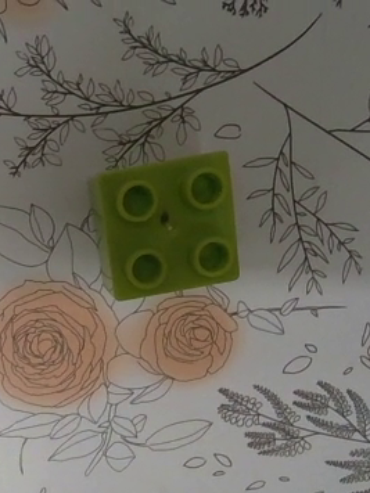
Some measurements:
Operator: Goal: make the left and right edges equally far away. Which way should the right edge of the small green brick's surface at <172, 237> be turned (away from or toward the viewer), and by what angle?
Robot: Turn it toward the viewer by 13°.
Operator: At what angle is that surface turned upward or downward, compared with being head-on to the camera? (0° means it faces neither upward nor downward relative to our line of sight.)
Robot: Downward by 5°.
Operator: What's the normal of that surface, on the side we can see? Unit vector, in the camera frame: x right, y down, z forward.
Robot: (0.24, 0.11, -0.96)
